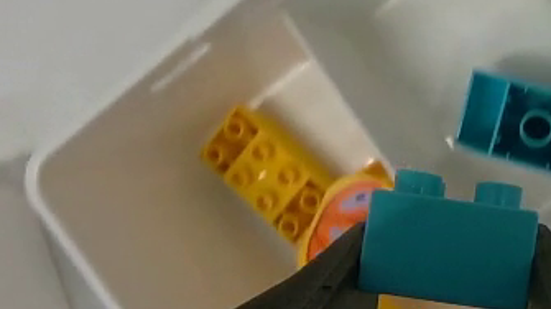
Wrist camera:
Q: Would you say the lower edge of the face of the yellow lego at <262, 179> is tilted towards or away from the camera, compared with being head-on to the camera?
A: Away.
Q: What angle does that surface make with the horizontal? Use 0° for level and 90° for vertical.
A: 1°.
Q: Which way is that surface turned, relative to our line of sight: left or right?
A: Left.
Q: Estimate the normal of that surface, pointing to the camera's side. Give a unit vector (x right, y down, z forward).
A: [-0.43, 0.10, -0.90]
